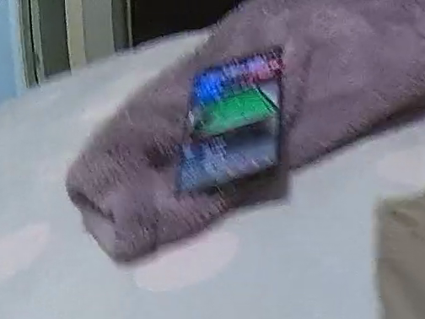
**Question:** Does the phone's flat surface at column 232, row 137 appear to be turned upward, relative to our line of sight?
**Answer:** yes

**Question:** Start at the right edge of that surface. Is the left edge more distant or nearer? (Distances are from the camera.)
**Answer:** more distant

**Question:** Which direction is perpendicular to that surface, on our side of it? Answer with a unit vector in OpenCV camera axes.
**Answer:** [-0.27, -0.73, -0.63]

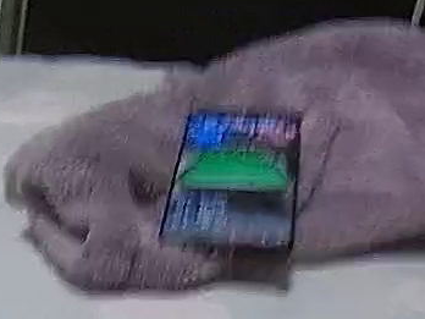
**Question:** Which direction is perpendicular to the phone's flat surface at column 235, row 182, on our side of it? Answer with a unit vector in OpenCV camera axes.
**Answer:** [0.06, -0.83, -0.55]

